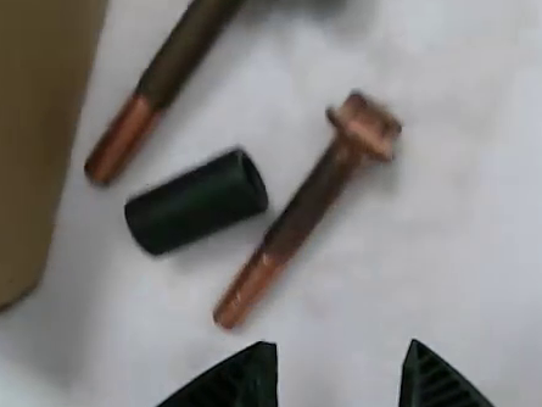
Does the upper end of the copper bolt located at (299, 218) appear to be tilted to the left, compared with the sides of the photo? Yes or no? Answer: no
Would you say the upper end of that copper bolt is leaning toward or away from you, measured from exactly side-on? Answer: toward me
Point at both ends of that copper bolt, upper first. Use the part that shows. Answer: (381, 104) and (220, 327)
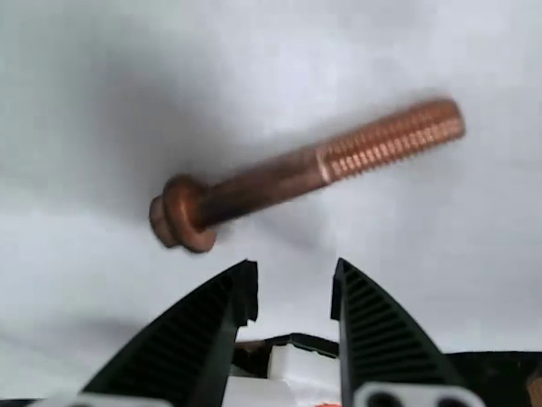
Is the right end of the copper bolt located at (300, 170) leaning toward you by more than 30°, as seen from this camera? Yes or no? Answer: no
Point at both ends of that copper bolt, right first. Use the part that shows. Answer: (460, 109) and (151, 227)
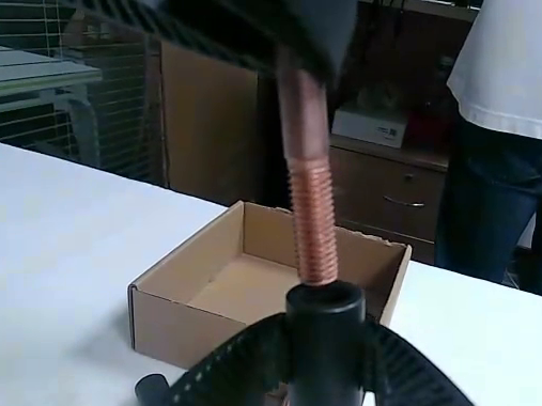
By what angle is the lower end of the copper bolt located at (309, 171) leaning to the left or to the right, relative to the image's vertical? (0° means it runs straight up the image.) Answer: 6° to the right
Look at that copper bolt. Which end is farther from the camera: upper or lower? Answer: the lower end
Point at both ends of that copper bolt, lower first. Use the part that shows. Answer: (322, 285) and (296, 47)
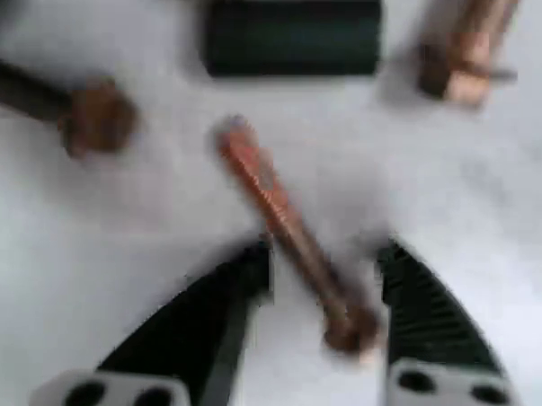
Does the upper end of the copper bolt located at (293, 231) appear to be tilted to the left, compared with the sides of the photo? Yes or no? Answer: yes
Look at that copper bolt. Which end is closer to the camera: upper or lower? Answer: the upper end
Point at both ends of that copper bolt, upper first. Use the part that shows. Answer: (221, 123) and (370, 347)
